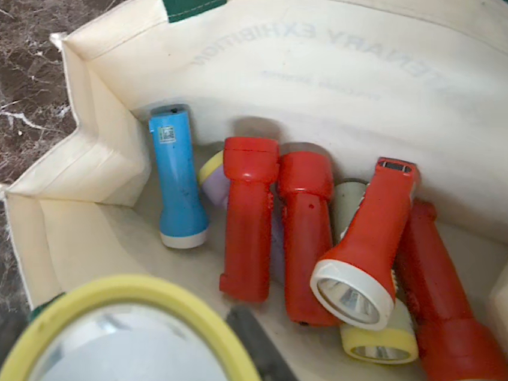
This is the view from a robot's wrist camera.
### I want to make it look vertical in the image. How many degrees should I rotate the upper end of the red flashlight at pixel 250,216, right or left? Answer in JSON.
{"turn": "left", "degrees": 4}

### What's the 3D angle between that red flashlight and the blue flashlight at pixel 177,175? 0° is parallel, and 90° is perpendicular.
18 deg

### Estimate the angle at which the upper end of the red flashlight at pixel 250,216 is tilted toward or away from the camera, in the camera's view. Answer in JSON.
{"direction": "toward", "degrees": 6}

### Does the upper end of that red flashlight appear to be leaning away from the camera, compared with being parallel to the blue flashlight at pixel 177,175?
Yep

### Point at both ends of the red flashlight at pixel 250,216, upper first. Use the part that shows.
255,137 and 244,301

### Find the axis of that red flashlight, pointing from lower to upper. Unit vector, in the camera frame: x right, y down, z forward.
[0.10, -0.99, -0.05]

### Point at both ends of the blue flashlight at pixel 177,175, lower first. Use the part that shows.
187,248 and 168,107

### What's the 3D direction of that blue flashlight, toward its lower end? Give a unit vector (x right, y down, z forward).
[0.10, 0.96, 0.28]

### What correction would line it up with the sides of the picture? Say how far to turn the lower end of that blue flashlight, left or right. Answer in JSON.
{"turn": "left", "degrees": 8}

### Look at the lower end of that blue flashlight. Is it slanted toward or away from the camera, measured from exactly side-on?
Away

